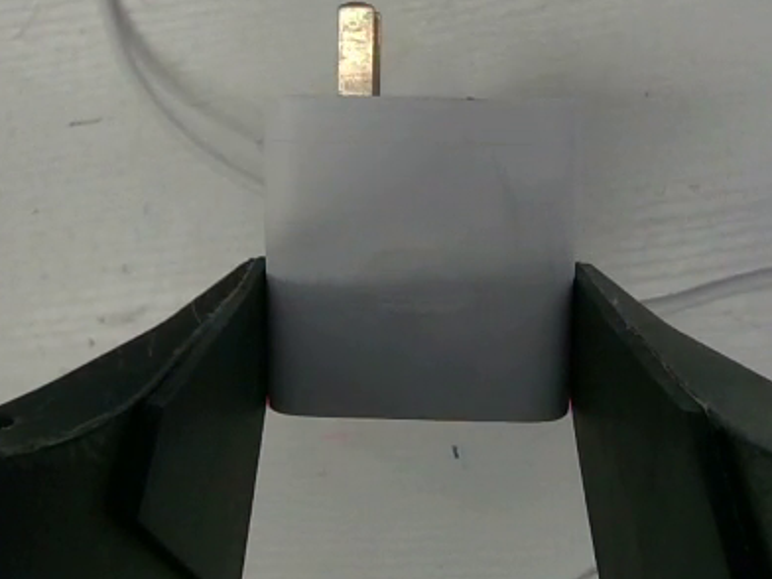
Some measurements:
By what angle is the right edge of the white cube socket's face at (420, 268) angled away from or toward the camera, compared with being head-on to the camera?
toward the camera by 1 degree
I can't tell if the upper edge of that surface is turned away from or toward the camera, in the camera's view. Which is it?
toward the camera
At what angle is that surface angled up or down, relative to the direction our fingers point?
up by 44 degrees
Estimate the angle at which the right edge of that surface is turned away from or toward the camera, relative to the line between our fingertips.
0 degrees
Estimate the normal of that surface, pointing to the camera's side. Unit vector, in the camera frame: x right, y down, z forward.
x=-0.05, y=0.24, z=-0.97
